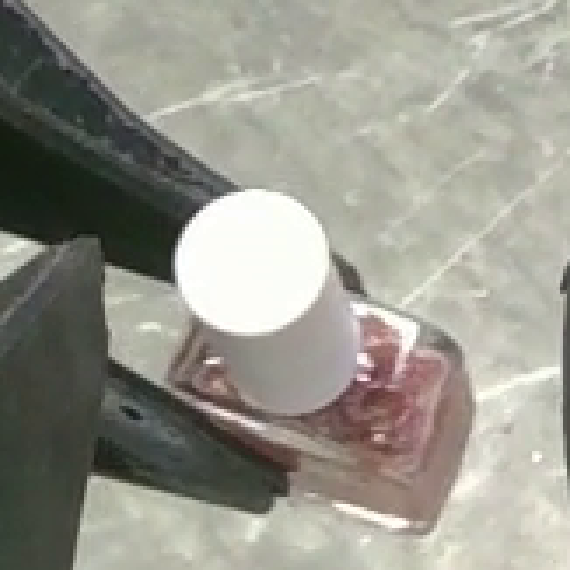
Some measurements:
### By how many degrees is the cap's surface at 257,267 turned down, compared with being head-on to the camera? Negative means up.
-12

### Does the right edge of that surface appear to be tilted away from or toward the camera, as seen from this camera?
Toward.

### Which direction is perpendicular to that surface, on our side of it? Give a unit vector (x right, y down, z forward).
(-0.13, -0.20, -0.97)

